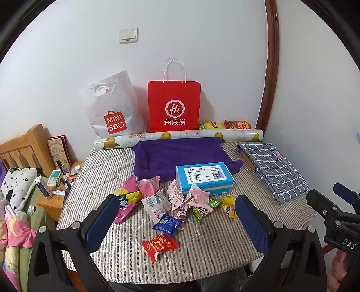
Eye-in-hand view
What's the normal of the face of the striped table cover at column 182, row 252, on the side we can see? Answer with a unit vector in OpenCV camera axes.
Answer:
[0.05, -0.85, -0.52]
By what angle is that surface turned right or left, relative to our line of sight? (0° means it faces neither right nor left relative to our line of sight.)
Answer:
4° right
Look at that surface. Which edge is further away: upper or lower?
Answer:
upper
